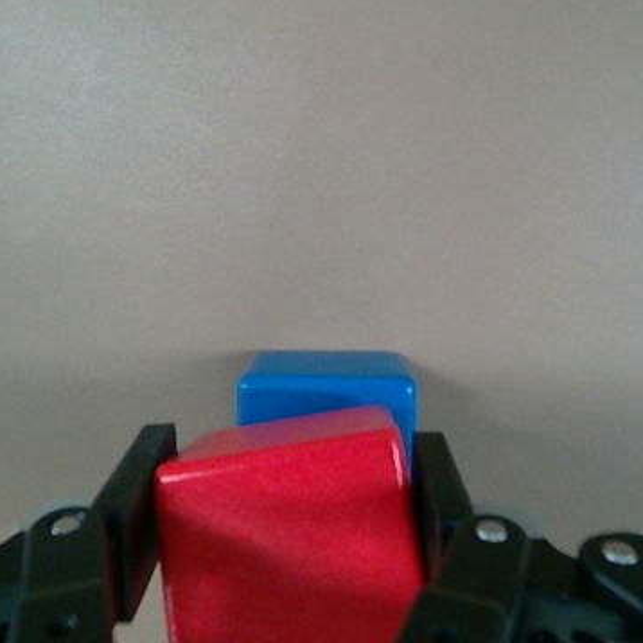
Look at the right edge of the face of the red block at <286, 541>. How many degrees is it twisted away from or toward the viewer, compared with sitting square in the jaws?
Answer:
Away by 1°
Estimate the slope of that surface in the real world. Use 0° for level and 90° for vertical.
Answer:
4°
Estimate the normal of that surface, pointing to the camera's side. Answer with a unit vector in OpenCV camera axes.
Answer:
(-0.01, 0.05, -1.00)
